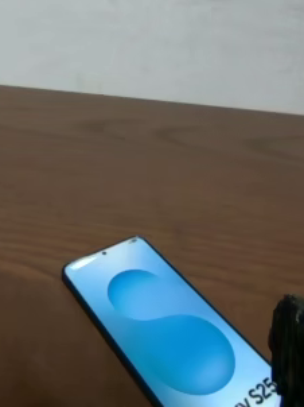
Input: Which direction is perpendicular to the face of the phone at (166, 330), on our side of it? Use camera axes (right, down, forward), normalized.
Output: [0.12, -0.79, -0.60]
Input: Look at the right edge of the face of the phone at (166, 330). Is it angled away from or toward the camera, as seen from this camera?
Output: away
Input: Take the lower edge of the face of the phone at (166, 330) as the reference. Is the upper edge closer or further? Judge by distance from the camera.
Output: further
